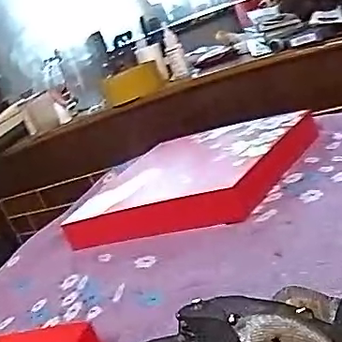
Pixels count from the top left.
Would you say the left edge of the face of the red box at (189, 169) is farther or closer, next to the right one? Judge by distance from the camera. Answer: Farther.
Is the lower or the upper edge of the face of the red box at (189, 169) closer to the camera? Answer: Lower.
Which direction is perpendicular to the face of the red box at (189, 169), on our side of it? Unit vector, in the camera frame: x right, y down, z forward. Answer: [-0.37, -0.89, -0.26]
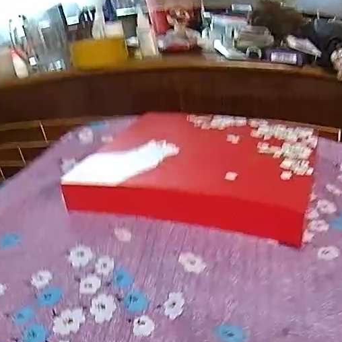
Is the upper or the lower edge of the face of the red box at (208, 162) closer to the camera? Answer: Lower.
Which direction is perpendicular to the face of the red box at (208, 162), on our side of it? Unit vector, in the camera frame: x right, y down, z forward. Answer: [-0.09, -0.90, -0.42]
